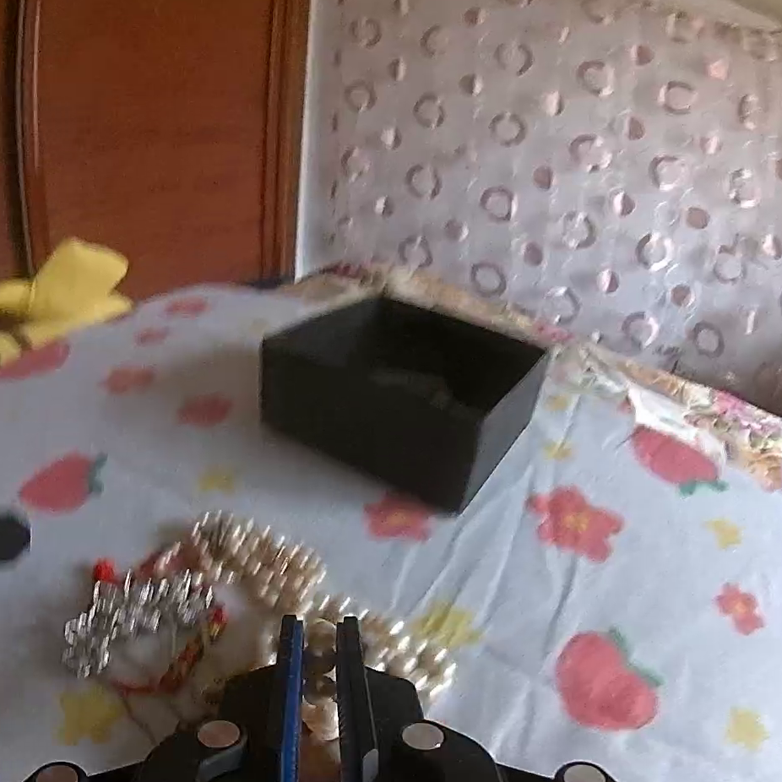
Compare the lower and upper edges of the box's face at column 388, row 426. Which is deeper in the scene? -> Lower.
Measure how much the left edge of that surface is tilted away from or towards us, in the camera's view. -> 33 degrees away.
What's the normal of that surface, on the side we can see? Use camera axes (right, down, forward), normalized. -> [-0.50, 0.36, -0.79]
